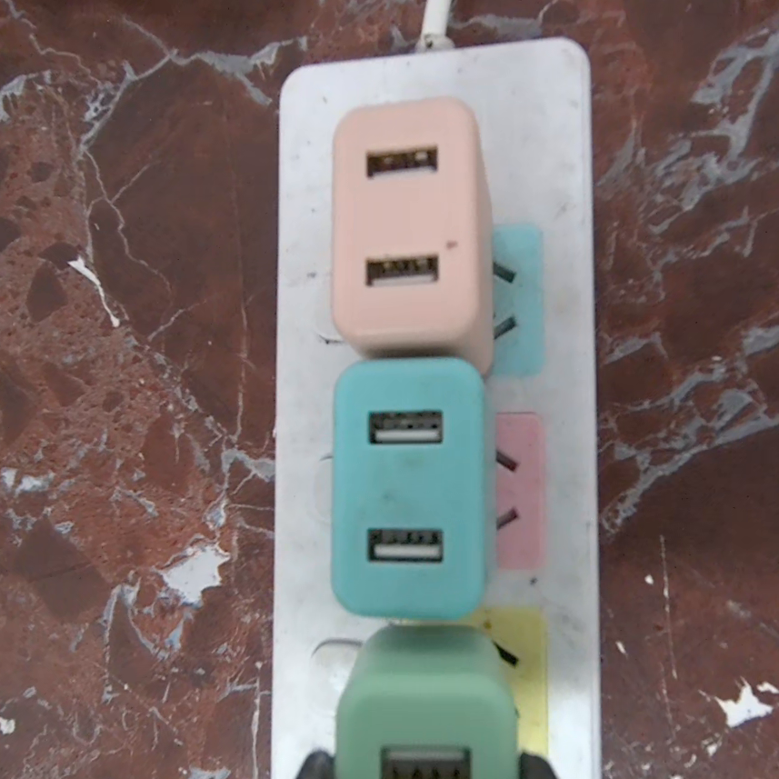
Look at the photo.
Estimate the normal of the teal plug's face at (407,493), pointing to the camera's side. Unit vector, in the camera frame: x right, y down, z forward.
x=-0.21, y=-0.15, z=-0.97

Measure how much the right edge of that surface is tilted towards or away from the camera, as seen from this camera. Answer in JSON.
{"direction": "towards", "degrees": 11}

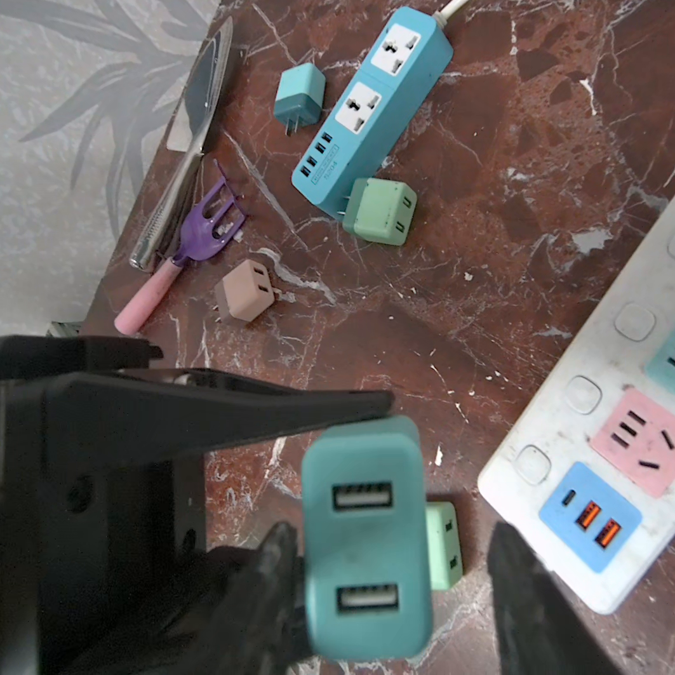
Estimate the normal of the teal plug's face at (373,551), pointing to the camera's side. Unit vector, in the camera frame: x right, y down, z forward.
x=-0.13, y=-0.06, z=-0.99

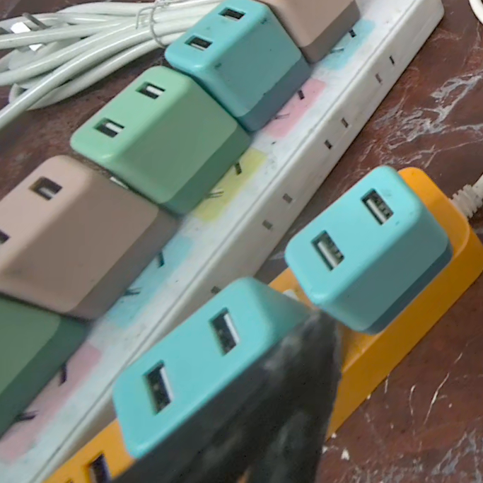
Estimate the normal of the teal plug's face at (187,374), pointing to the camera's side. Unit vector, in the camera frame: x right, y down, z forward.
x=-0.56, y=-0.36, z=-0.75

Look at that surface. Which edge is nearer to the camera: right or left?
Right

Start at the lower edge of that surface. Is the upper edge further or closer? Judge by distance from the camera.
Further

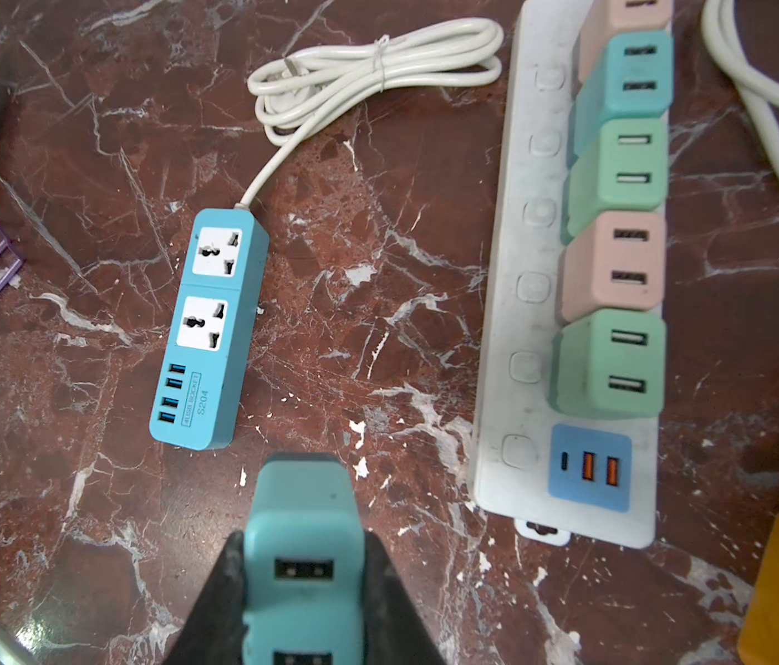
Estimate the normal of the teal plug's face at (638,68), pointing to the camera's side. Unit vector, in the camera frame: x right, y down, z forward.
x=-0.03, y=-0.22, z=-0.97

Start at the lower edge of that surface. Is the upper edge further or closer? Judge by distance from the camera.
Further

